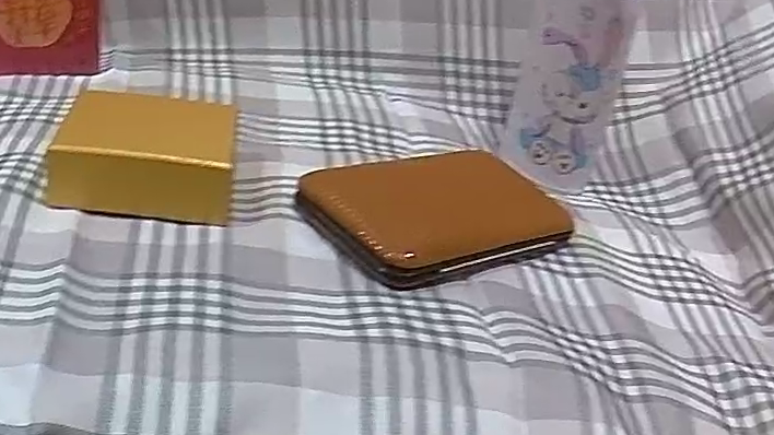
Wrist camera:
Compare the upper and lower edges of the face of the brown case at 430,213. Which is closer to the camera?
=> the lower edge
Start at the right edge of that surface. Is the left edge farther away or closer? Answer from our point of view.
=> closer
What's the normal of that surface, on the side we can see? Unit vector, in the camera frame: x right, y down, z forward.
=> (0.27, -0.81, -0.51)
